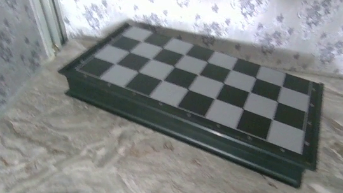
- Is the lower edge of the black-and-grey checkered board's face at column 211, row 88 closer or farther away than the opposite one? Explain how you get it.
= Normal (right, down, forward): (0.07, -0.76, -0.64)
Result: Closer.
